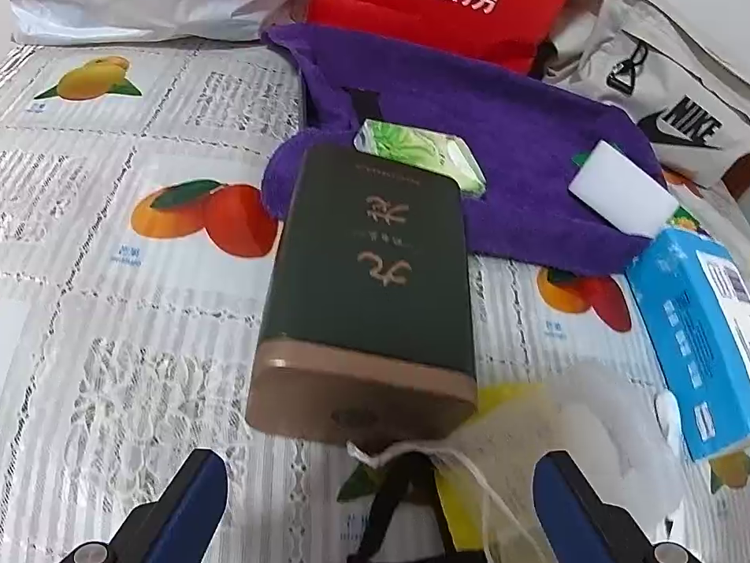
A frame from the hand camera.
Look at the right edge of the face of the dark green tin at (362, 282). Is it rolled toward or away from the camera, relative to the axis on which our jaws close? Away from the camera.
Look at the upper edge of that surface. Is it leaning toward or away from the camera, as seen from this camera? Away from the camera.
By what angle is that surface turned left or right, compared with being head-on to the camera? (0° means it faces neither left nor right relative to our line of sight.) Right by 18 degrees.
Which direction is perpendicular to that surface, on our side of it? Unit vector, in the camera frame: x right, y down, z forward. (0.27, -0.59, -0.76)
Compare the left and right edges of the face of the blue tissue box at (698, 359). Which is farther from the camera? The left edge.
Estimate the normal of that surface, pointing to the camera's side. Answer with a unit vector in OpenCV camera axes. (-0.97, -0.04, -0.25)
